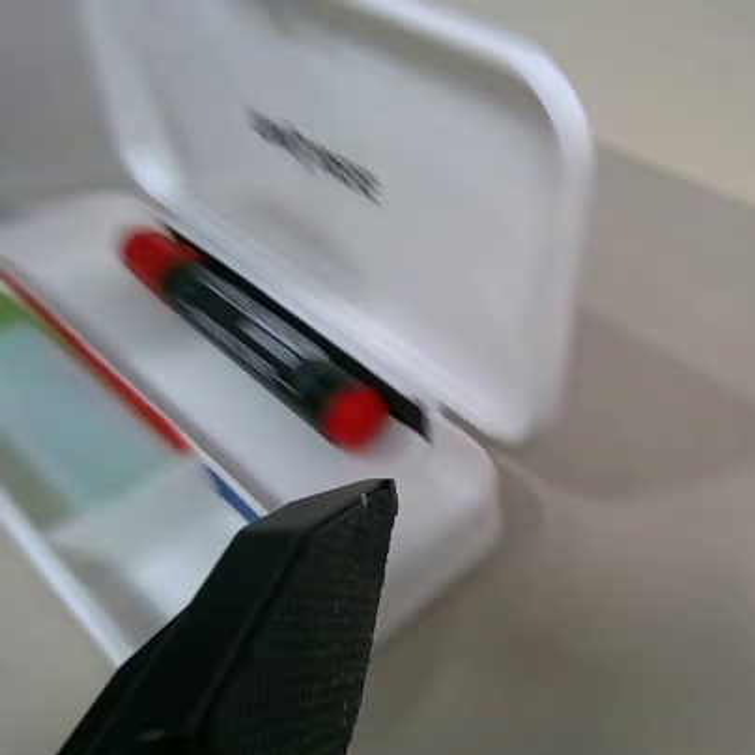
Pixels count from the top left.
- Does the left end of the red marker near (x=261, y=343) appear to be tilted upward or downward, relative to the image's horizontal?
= upward
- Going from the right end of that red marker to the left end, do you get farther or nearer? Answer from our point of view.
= farther
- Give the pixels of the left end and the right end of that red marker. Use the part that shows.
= (x=127, y=236) and (x=377, y=436)
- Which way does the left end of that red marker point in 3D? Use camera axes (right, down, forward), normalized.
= [-0.60, -0.46, 0.65]
